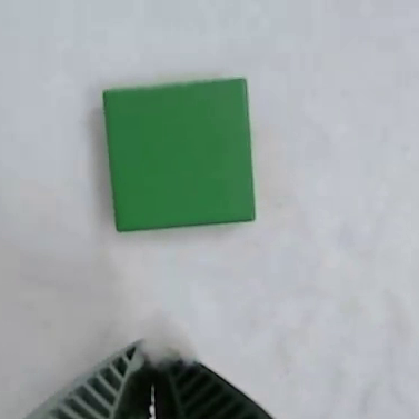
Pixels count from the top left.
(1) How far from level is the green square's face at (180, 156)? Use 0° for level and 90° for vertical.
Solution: 2 degrees.
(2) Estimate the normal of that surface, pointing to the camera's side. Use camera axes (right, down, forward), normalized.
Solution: (0.03, 0.02, -1.00)
